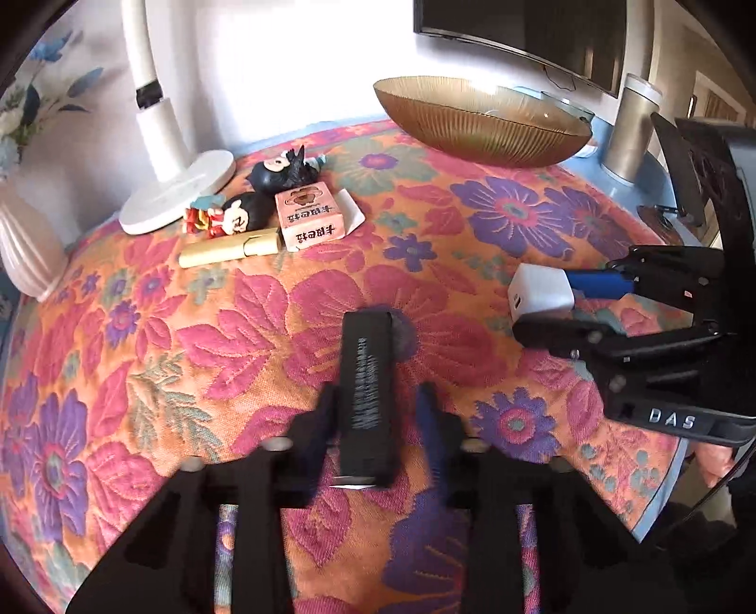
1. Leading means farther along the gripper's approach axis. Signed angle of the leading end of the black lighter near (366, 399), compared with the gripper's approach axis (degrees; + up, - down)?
32
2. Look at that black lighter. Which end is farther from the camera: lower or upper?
Upper.
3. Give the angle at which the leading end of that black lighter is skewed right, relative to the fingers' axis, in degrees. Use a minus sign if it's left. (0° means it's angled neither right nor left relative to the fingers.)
-3
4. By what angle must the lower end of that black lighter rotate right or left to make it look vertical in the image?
Turn it left by 3°.
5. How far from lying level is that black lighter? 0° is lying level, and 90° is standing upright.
7°.
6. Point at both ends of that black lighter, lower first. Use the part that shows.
(371, 488) and (363, 310)
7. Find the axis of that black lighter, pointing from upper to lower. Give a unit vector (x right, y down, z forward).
[0.06, 0.71, -0.70]
